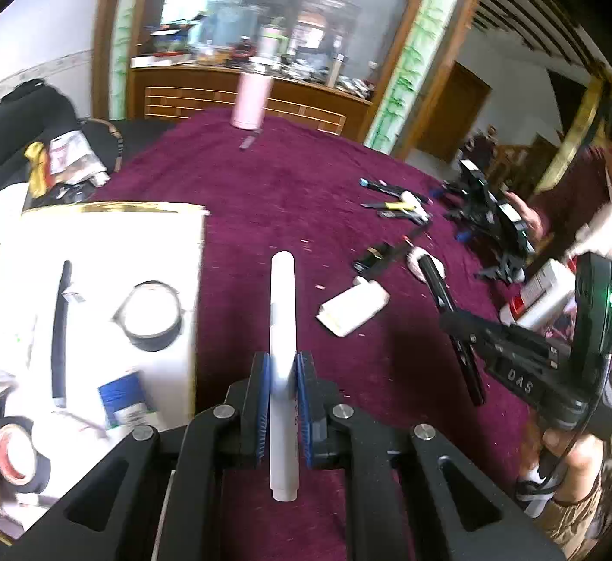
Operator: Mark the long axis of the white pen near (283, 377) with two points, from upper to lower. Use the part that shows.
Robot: (284, 250) and (282, 502)
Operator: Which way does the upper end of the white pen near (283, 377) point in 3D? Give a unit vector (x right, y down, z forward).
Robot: (-0.03, -0.88, 0.48)
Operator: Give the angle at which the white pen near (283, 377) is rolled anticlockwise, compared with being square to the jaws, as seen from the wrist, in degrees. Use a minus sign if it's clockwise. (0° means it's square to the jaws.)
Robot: -1
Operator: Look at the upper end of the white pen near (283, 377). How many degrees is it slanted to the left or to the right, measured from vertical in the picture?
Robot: 0 degrees
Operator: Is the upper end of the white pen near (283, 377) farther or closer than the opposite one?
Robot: farther
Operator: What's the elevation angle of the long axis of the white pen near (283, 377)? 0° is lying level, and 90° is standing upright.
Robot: 11 degrees
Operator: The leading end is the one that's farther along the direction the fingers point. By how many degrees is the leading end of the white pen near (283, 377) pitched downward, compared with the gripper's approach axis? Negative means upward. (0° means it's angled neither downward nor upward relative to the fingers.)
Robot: -48
